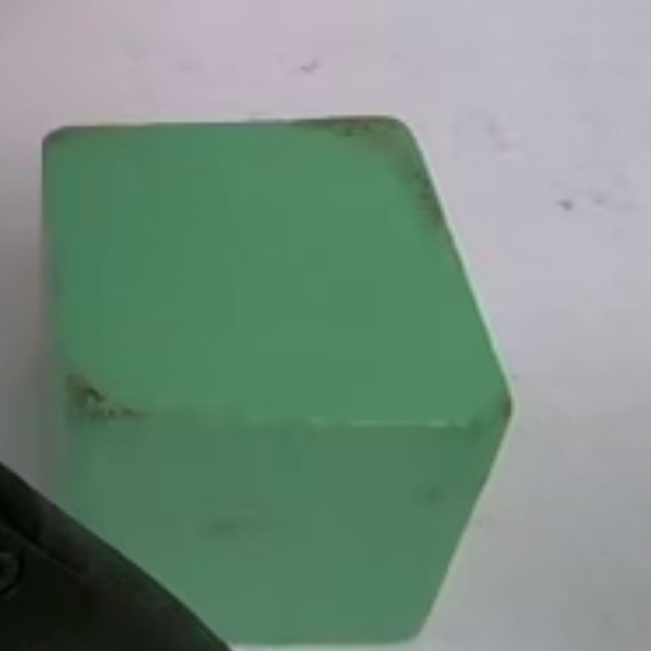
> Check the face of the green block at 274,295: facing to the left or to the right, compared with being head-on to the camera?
Right
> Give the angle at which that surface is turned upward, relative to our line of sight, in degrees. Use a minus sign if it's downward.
40
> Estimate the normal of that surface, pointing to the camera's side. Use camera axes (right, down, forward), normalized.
(0.14, -0.63, -0.77)
